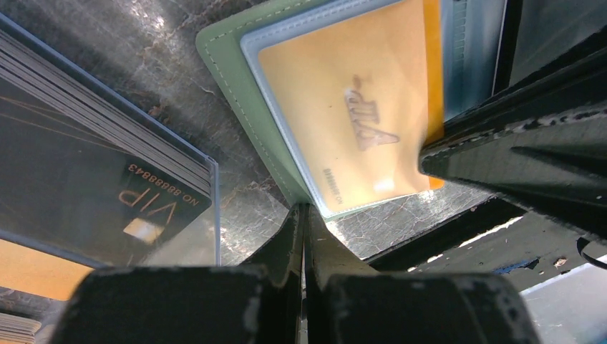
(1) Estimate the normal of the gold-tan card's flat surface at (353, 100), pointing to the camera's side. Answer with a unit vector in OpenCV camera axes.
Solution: (0.05, 0.67, -0.74)
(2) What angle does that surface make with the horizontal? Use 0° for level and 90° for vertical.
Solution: 8°
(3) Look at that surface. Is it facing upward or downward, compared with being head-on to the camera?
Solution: Down
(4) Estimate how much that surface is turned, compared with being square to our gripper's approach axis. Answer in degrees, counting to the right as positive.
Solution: 3
